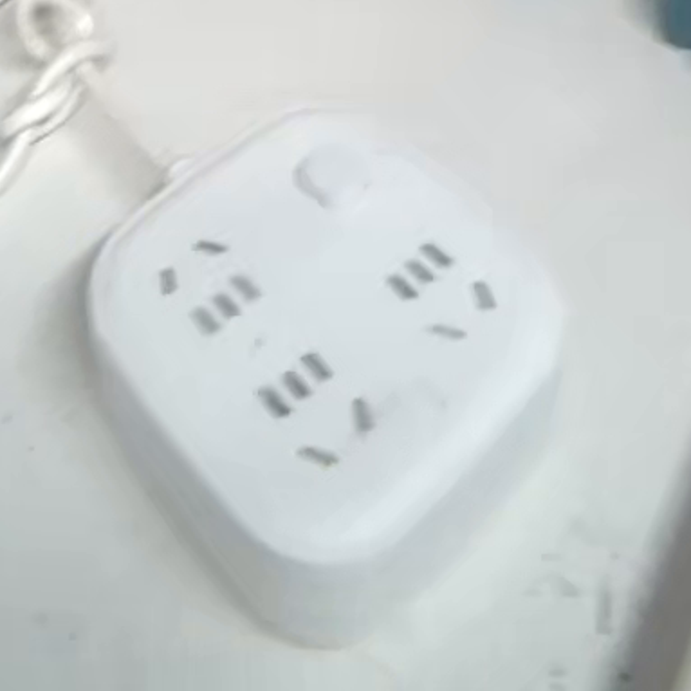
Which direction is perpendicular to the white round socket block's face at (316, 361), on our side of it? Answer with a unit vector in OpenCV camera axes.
(0.01, -0.59, -0.81)

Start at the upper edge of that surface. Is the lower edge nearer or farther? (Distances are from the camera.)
nearer

